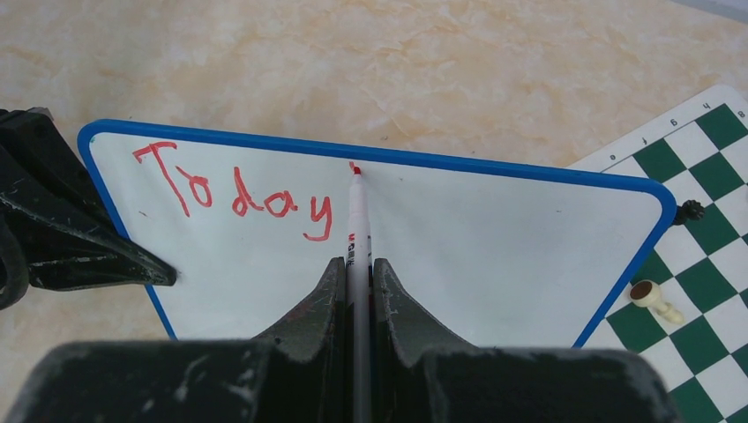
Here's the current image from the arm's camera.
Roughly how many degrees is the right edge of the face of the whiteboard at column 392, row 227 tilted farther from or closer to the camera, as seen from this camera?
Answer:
6 deg closer to the camera
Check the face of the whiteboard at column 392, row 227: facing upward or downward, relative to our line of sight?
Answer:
downward
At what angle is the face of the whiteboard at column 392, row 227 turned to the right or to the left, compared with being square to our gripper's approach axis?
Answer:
7 deg to the left
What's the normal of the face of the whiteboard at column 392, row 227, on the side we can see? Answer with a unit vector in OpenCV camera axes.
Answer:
[-0.12, 0.60, -0.79]
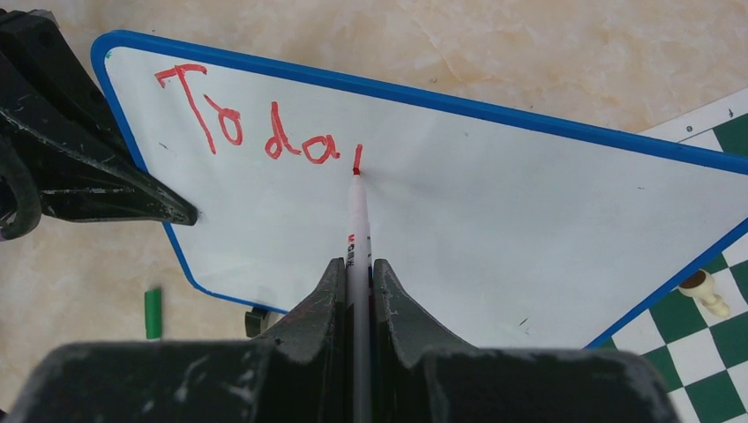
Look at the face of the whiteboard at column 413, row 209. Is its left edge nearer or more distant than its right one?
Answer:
more distant
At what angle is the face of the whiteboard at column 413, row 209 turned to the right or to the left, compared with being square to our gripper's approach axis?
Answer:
12 deg to the left
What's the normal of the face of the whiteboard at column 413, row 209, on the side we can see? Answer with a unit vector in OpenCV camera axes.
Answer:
[-0.21, 0.70, -0.68]
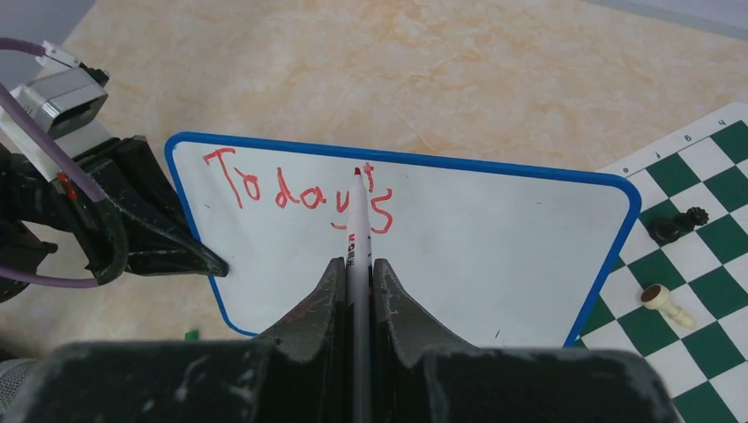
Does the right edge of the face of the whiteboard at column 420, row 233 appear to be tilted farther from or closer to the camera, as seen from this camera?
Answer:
closer to the camera
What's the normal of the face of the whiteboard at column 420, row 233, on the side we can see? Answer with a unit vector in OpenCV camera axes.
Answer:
[-0.22, 0.56, -0.80]
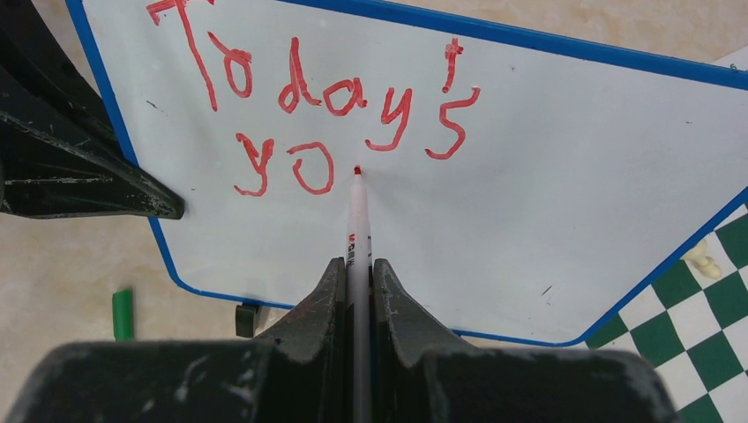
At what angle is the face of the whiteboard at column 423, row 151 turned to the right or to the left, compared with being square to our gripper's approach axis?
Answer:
6 deg to the left
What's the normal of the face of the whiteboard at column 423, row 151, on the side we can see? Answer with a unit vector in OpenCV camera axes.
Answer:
[-0.09, 0.69, -0.72]
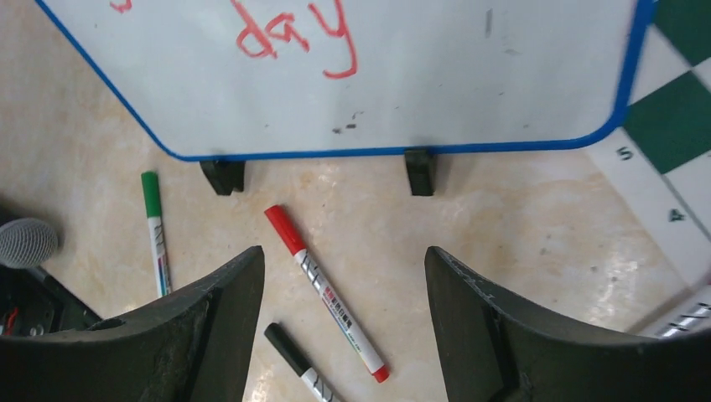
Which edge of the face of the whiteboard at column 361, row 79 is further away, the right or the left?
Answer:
the left edge
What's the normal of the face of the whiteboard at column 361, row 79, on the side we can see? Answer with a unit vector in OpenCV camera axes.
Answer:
[-0.30, 0.74, -0.60]
